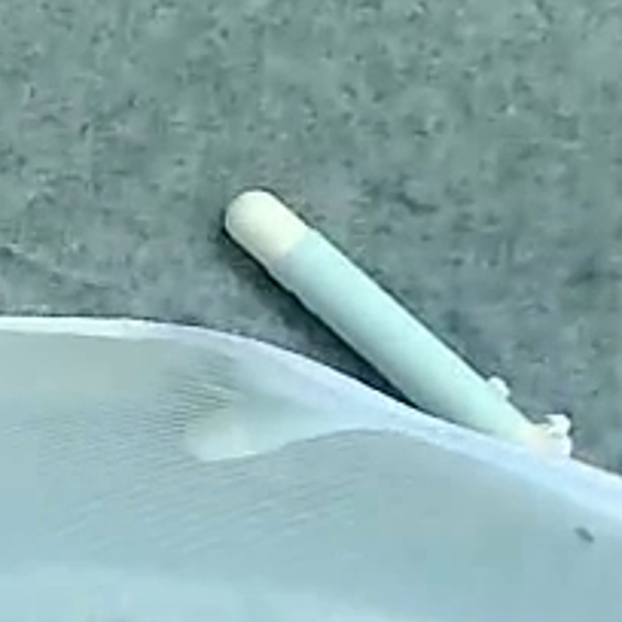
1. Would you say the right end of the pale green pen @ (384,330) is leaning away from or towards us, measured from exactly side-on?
Away from us
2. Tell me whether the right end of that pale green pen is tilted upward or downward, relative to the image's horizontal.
Downward
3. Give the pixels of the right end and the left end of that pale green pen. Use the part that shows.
(548,467) and (232,203)
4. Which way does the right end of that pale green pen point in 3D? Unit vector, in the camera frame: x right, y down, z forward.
x=0.72, y=0.67, z=0.19
